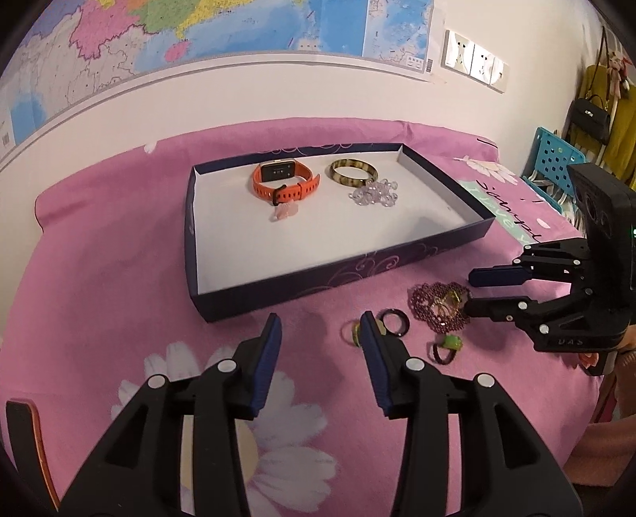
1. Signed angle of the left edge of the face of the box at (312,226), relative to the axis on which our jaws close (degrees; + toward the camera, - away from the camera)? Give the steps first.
Normal (right, down, forward): [0.08, -0.66, -0.75]
Line between the fingertips: [1.00, 0.01, 0.00]
Result: 4
